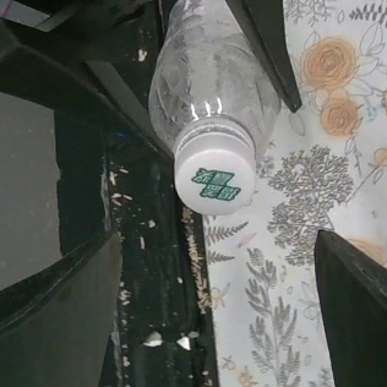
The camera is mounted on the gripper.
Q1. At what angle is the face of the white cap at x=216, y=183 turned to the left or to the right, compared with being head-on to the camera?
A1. 0 degrees

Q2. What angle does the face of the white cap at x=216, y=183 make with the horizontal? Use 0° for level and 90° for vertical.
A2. 46 degrees

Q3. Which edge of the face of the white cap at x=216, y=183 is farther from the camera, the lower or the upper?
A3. lower

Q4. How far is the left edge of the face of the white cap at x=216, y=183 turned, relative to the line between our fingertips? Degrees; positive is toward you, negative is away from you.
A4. 1

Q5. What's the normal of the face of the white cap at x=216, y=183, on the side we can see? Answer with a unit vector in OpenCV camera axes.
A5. [-0.04, 0.52, -0.85]

